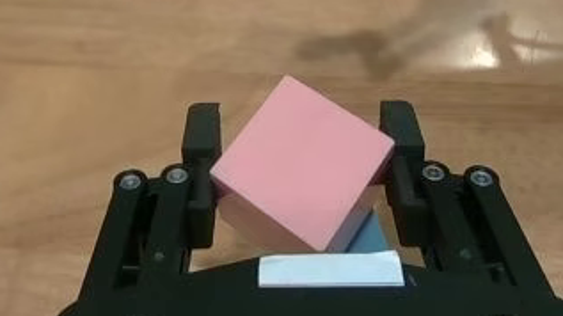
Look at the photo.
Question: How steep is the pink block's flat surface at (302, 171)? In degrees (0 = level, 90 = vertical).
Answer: 6 degrees

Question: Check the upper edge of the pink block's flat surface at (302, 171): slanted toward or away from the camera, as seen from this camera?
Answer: Away

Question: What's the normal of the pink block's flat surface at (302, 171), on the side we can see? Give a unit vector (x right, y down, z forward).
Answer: (0.00, -0.38, -0.93)

